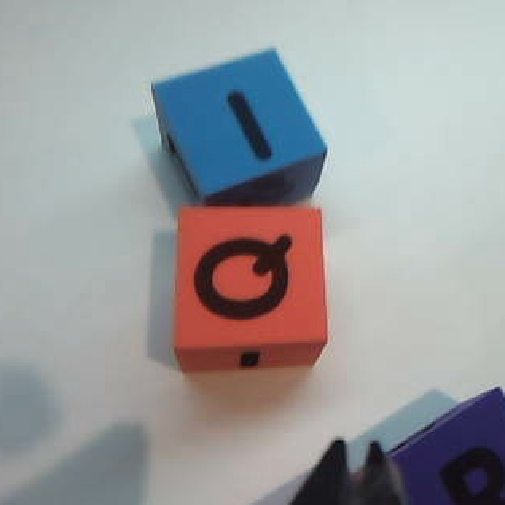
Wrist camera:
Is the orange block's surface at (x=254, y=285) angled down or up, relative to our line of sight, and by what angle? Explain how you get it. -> Normal (right, down, forward): [0.02, -0.31, -0.95]
Result: Up by 16 deg.
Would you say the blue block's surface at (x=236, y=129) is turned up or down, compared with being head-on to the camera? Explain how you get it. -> Normal (right, down, forward): [0.02, -0.32, -0.95]
Result: Up.
